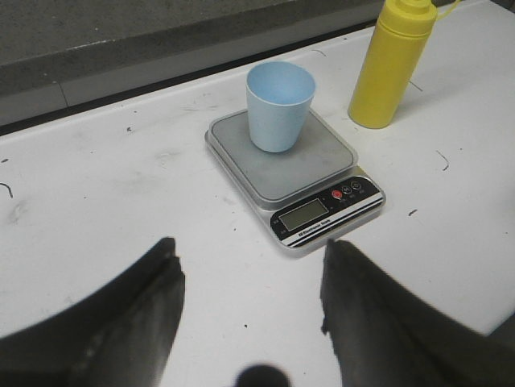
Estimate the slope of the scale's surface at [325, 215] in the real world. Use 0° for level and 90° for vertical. 11°
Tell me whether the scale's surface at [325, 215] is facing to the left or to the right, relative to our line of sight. right
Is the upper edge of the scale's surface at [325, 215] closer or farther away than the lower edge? farther away
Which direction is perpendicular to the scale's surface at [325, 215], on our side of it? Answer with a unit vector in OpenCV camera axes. [0.17, -0.48, -0.86]
